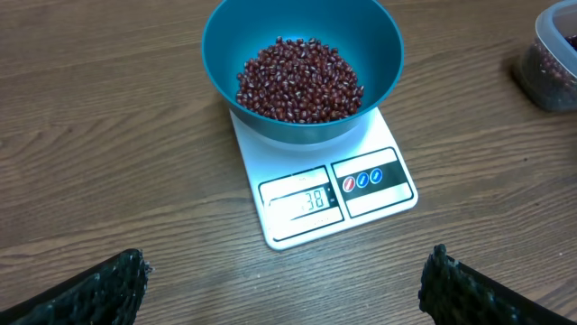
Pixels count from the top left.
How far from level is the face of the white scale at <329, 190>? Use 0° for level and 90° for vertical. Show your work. Normal (right, down, forward): [0.06, -0.32, -0.94]
Up: [0.03, -0.43, -0.90]
Result: 7 degrees
